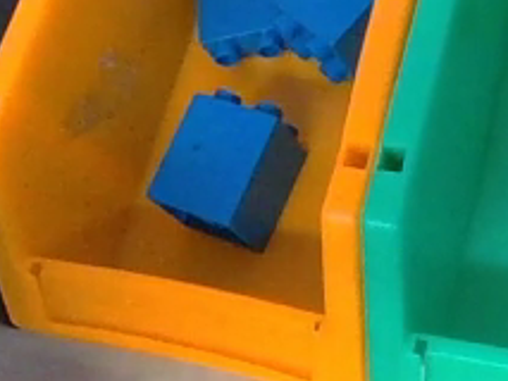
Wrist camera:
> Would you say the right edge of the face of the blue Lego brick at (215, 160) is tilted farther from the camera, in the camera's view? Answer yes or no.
no
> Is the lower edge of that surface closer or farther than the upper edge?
closer
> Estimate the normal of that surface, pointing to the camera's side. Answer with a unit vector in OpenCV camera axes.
(-0.37, -0.33, -0.87)
